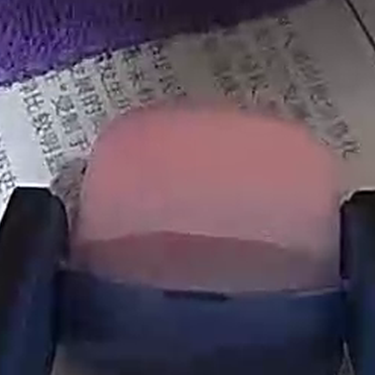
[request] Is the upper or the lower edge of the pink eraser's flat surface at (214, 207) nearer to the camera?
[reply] Lower
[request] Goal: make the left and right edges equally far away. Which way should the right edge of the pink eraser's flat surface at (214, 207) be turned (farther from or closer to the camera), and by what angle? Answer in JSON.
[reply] {"turn": "none", "degrees": 0}
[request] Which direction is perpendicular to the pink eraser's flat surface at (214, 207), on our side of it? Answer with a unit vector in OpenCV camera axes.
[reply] (-0.02, -0.43, -0.90)
